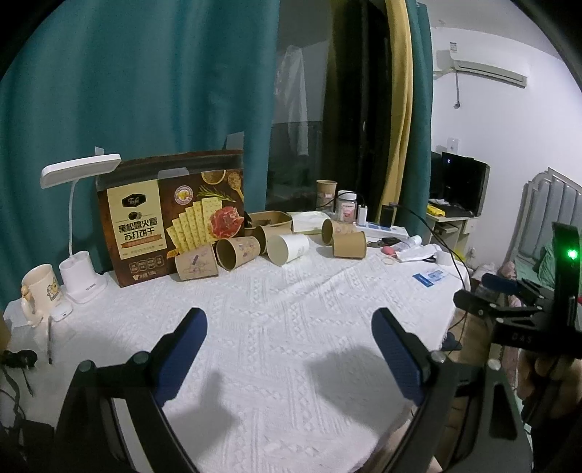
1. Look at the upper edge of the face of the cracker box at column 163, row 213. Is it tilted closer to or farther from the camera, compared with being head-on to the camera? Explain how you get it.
Normal (right, down, forward): x=0.62, y=0.32, z=-0.72
Result: Closer
